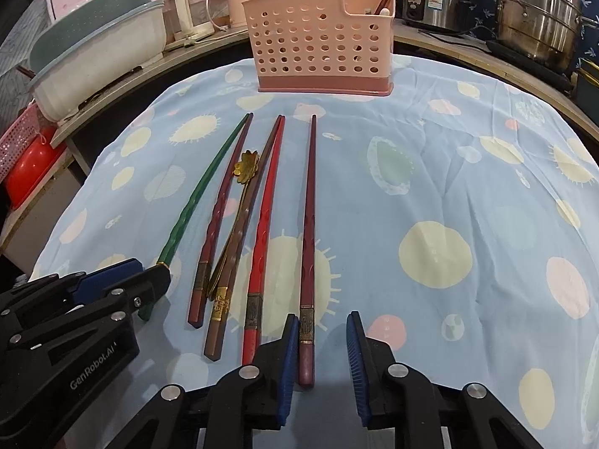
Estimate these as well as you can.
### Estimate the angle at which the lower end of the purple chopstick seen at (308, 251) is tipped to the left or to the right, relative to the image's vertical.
2 degrees left.

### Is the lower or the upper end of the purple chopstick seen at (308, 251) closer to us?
Lower.

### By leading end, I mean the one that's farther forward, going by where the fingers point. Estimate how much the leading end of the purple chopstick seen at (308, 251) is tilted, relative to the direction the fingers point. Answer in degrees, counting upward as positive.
42

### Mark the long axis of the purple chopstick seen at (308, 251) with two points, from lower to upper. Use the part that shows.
(306, 388) and (313, 114)

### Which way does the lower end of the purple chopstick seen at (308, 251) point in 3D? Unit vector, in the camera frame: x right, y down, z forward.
x=-0.05, y=0.76, z=-0.64

